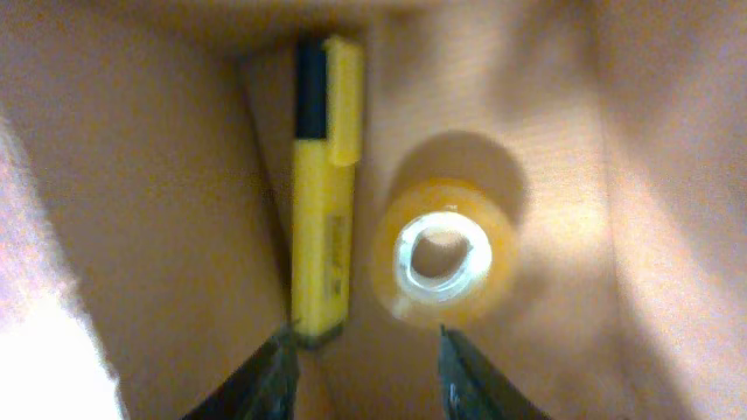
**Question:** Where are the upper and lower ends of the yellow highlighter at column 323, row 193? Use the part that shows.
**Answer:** column 332, row 36 and column 315, row 345

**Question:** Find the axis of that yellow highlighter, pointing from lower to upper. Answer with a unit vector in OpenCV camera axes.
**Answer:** x=0.08, y=-0.98, z=-0.19

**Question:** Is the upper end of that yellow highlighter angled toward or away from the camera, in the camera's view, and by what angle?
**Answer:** Toward the camera by 10°

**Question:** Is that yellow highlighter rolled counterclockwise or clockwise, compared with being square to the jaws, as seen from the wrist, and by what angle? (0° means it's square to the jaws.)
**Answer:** Clockwise by 4°

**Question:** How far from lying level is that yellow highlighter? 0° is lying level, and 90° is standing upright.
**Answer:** 2°

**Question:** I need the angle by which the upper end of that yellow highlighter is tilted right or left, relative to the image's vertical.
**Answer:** Right by 3°

